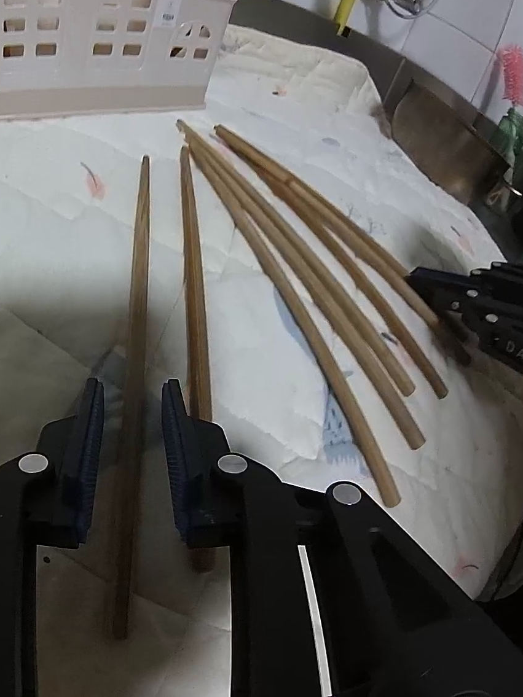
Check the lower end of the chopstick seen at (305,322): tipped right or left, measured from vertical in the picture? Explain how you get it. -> Ends: lower (393,506); upper (191,149)
Result: Right.
